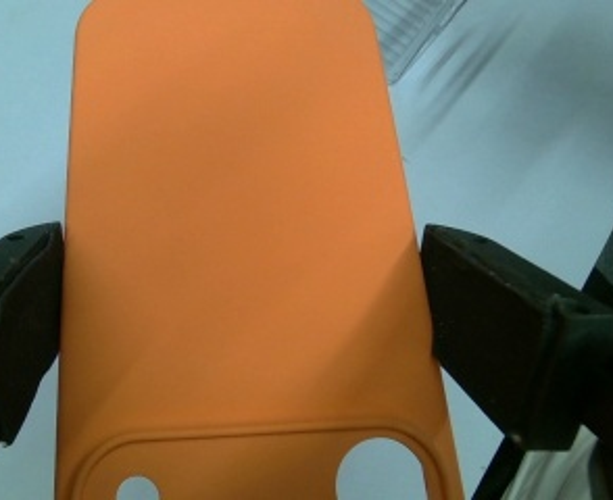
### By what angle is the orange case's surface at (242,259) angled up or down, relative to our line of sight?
13° up.

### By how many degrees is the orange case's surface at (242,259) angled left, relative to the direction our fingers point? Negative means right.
0

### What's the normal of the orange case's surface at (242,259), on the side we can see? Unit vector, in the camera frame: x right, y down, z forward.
(0.20, -0.24, -0.95)

